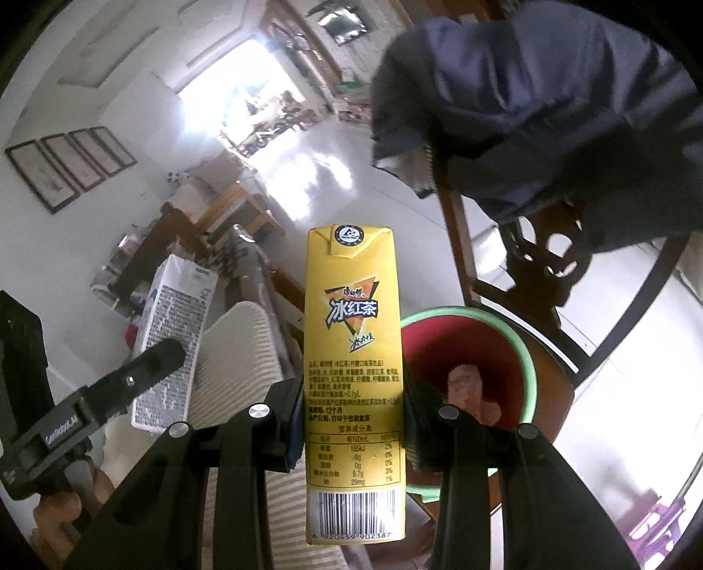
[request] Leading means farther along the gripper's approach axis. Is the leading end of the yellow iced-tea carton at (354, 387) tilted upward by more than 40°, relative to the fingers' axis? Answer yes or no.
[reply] Yes
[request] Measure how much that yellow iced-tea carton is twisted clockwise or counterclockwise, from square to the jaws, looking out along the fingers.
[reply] Counterclockwise by 3°
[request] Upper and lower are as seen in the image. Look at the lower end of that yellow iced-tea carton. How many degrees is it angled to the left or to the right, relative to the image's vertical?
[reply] To the right by 2°
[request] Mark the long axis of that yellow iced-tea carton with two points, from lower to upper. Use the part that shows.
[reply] (360, 545) and (348, 224)
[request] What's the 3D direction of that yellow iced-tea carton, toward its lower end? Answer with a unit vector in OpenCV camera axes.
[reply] [0.04, 0.94, -0.34]
